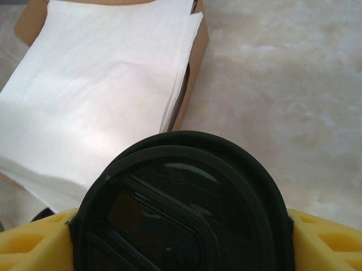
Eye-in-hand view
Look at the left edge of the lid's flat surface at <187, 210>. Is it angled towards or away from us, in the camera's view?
away
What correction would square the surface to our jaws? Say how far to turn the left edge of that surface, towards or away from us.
turn it towards us by 17 deg
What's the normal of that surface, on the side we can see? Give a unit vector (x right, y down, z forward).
x=-0.30, y=-0.17, z=-0.94
